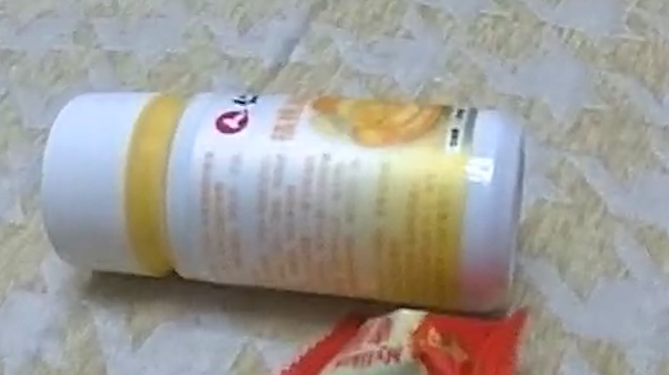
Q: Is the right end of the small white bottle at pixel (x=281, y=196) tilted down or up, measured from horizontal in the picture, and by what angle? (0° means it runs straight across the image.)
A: 4° down
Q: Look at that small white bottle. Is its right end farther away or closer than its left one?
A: closer
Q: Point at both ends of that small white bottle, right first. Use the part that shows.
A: (x=520, y=218) and (x=41, y=186)
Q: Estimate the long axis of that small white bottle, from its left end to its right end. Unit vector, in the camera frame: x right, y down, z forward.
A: [0.97, 0.07, -0.23]
